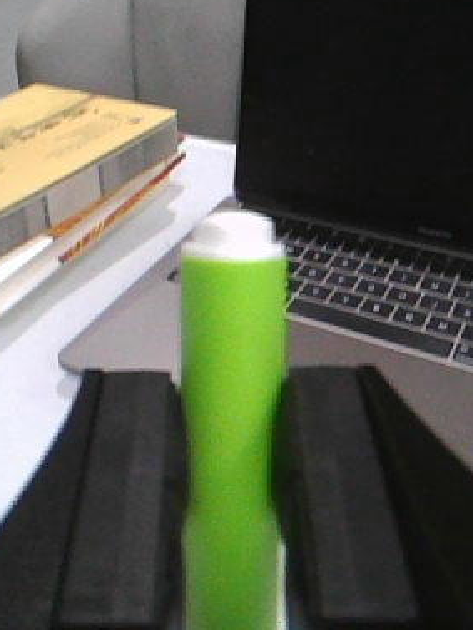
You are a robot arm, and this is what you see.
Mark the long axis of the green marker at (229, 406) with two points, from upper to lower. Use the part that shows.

(226, 211) and (234, 629)

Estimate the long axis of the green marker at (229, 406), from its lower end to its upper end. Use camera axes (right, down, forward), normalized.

x=-0.02, y=-0.97, z=-0.25

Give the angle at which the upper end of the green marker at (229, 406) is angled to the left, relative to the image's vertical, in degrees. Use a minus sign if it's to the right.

1

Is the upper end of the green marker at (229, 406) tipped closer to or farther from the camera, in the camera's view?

closer

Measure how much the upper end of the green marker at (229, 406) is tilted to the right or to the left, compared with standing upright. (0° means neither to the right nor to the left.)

right by 2 degrees

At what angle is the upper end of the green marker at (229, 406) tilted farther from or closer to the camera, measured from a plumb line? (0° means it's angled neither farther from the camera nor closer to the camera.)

farther by 23 degrees

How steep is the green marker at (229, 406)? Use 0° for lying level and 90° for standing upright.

67 degrees

